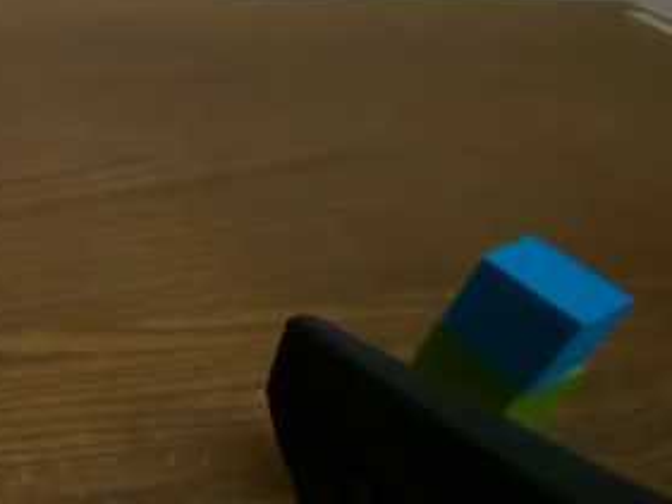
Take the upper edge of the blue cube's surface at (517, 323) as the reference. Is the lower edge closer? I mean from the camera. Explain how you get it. Normal (right, down, forward): (-0.58, 0.28, -0.76)
Result: No.
